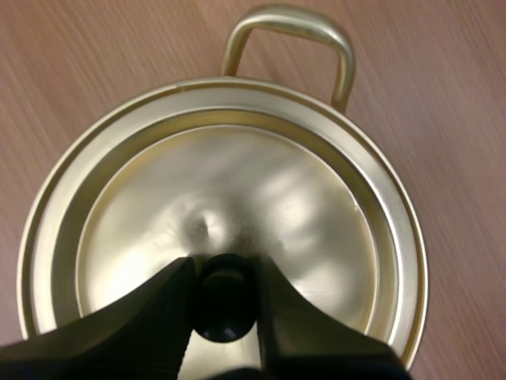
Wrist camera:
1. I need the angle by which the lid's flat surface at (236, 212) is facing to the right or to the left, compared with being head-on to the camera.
Left by 5 degrees.
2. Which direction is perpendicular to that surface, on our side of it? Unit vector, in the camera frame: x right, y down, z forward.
[-0.04, 0.01, -1.00]
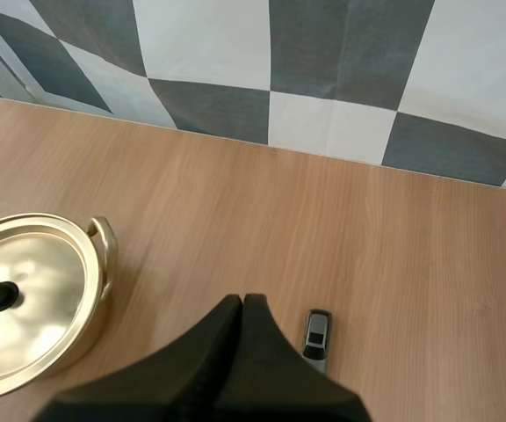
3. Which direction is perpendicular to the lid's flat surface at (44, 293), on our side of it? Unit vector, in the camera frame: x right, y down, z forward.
[0.00, -0.50, -0.87]
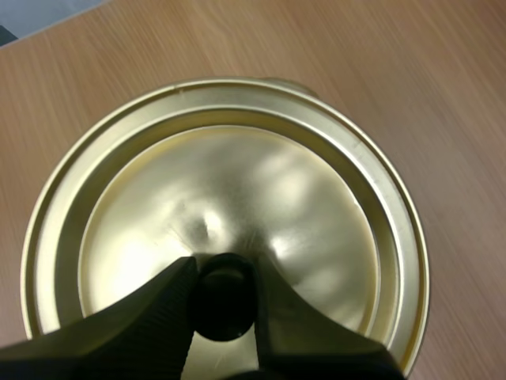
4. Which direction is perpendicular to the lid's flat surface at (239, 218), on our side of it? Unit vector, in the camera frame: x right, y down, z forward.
[-0.02, -0.11, -0.99]
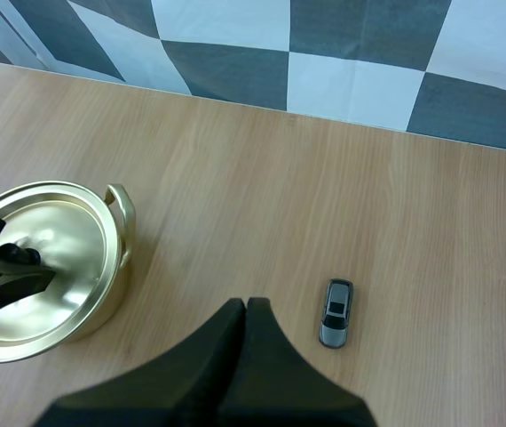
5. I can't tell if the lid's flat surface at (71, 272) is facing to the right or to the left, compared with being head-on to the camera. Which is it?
Left.
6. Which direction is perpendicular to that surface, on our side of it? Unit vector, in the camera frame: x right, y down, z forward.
[-0.12, -0.42, -0.90]
